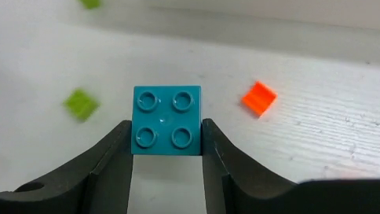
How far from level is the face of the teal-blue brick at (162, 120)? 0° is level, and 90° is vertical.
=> 5 degrees
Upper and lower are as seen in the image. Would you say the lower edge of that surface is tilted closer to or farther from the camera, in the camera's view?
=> closer to the camera
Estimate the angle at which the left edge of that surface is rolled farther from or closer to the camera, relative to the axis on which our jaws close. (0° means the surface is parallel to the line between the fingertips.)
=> farther from the camera by 5 degrees
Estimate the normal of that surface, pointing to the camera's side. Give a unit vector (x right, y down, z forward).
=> (-0.06, -0.23, -0.97)
